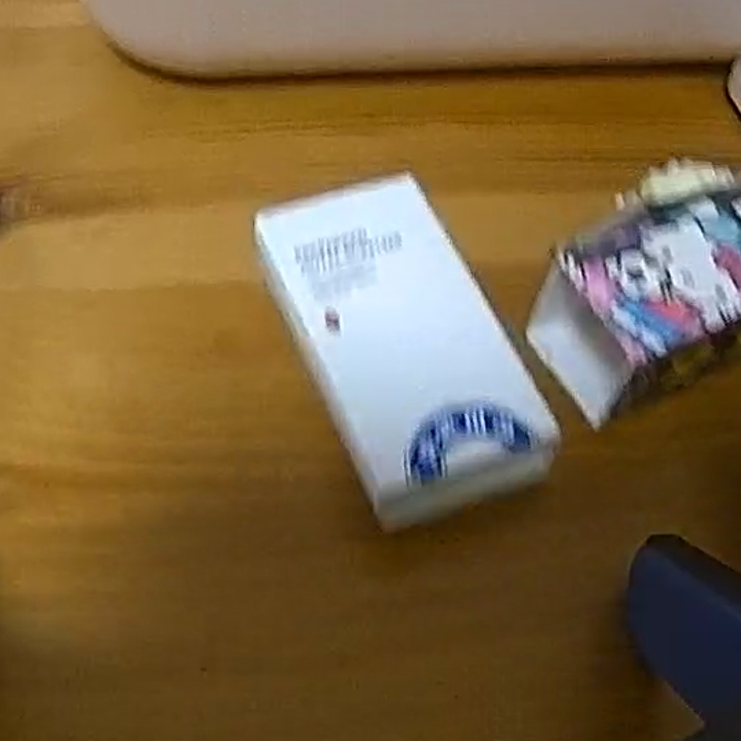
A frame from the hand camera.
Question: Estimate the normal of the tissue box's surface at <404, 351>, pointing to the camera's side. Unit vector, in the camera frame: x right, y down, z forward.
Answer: (0.06, -0.57, -0.82)

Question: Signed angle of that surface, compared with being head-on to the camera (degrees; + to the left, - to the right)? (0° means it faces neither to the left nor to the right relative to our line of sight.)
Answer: -6

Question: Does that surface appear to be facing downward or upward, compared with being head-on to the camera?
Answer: Upward.

